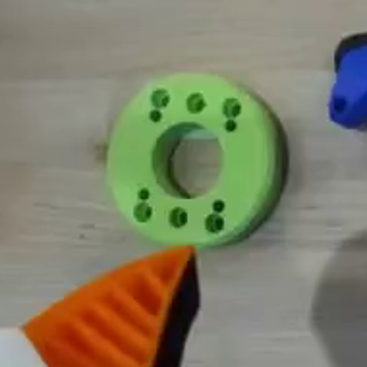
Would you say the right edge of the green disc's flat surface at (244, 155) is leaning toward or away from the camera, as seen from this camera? Toward the camera.
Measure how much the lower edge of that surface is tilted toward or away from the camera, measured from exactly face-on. Toward the camera by 7°.
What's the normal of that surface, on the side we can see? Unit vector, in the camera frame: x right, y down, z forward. (-0.41, -0.08, -0.91)
